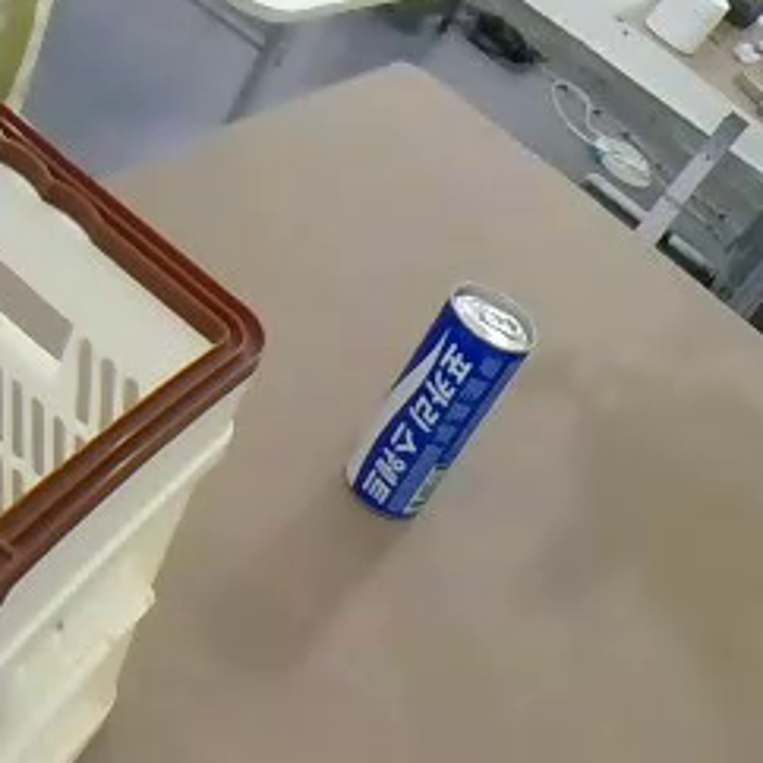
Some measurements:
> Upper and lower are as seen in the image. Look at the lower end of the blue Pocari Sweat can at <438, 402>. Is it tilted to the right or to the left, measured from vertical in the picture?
To the left
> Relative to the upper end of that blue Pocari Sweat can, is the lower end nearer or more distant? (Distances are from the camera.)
More distant
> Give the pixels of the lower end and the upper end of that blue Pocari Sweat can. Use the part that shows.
<373, 508> and <506, 299>
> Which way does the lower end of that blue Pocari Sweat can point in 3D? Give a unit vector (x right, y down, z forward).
(-0.44, 0.74, 0.50)
